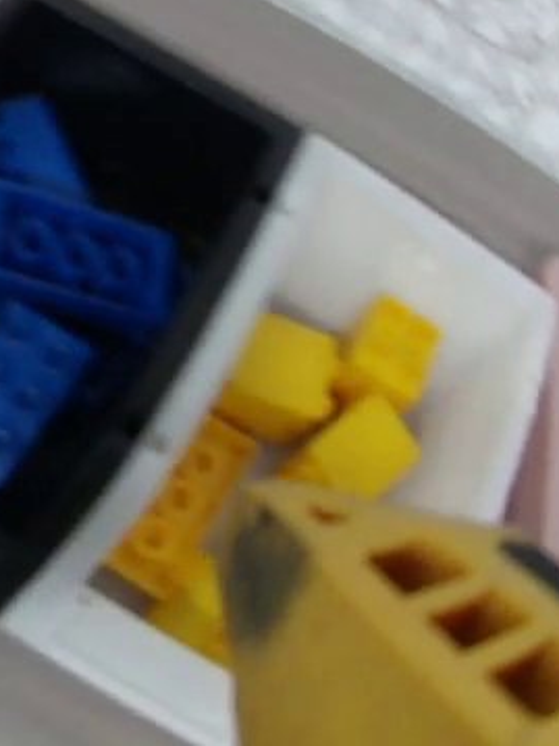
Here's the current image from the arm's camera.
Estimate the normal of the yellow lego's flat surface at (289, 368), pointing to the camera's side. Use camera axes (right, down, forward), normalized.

x=0.39, y=-0.33, z=-0.86

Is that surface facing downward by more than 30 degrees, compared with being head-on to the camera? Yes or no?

no

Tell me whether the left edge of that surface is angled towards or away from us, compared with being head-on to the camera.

towards

